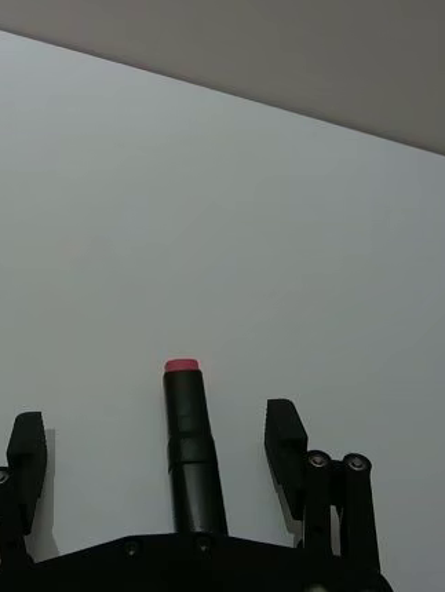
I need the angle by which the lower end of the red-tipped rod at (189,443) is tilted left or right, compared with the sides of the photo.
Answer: 7° right
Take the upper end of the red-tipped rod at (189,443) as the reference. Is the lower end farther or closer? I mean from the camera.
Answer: closer
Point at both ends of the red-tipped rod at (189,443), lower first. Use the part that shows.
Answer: (200,536) and (178,359)
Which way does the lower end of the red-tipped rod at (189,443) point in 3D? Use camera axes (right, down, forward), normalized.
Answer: [0.16, 0.80, -0.58]
